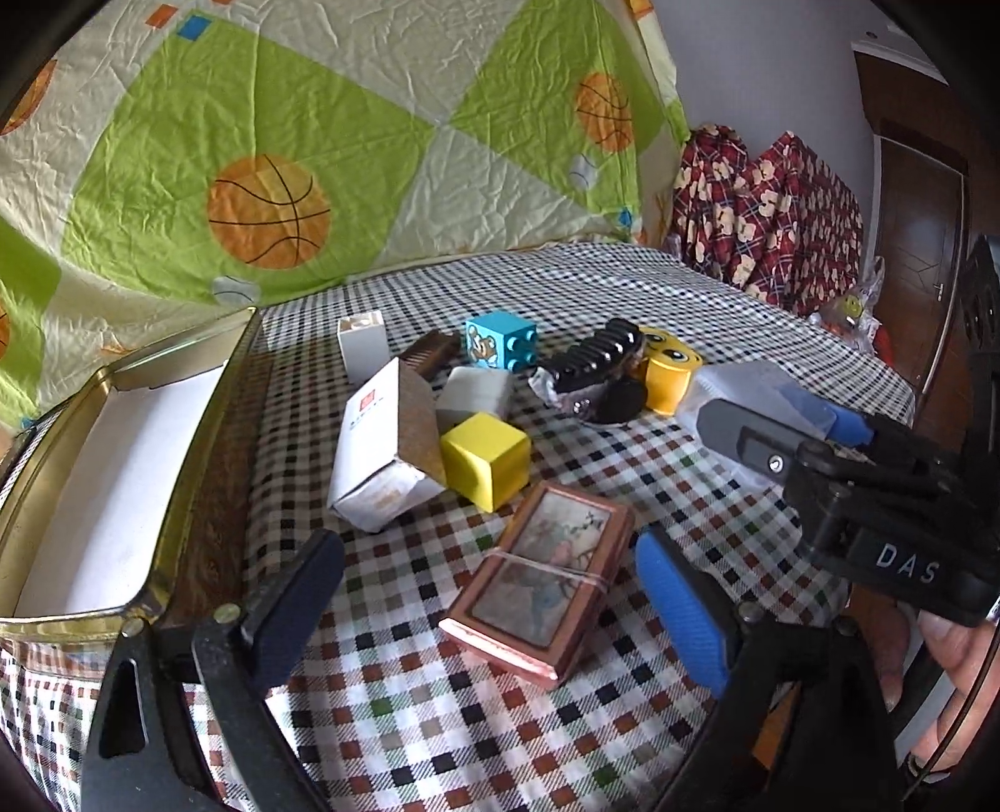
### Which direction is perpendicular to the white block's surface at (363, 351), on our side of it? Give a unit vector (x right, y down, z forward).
[0.33, 0.49, -0.81]

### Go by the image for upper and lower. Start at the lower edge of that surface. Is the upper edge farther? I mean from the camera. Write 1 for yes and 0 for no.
0

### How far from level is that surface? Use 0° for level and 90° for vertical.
88°.

